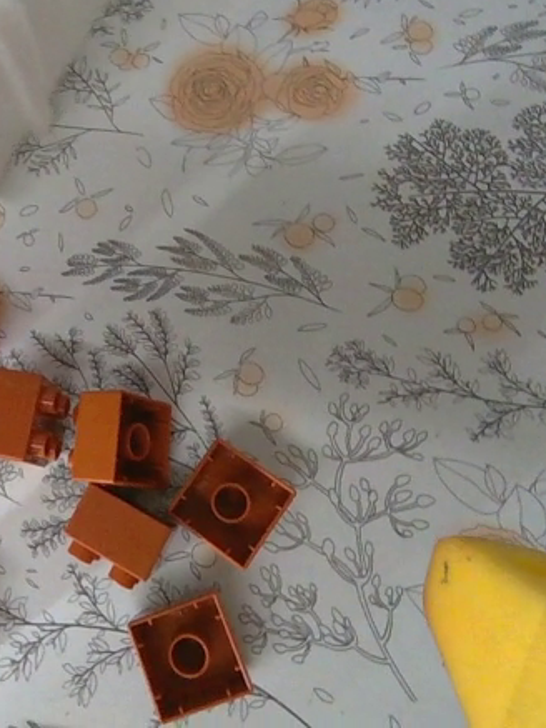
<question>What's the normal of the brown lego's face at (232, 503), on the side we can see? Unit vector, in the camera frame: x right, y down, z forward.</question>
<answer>(0.00, -0.31, -0.95)</answer>
